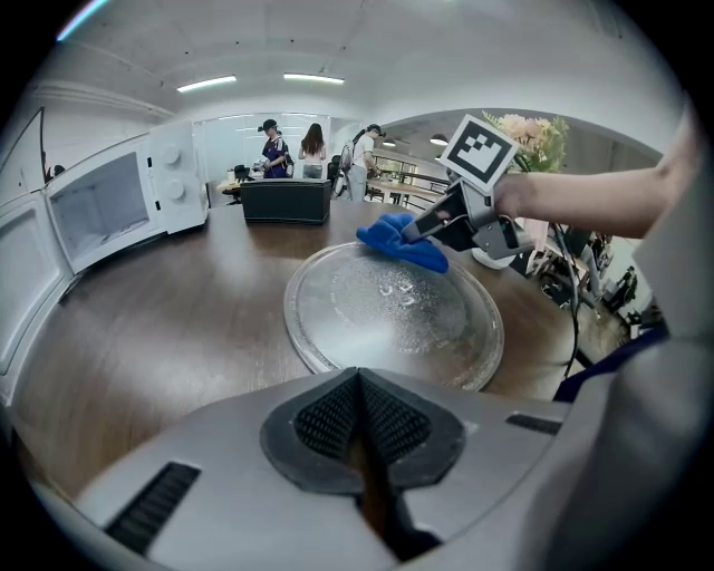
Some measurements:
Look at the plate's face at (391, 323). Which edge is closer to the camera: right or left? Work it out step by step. Normal (right, down, forward): (0.10, -0.77, -0.63)
Result: left
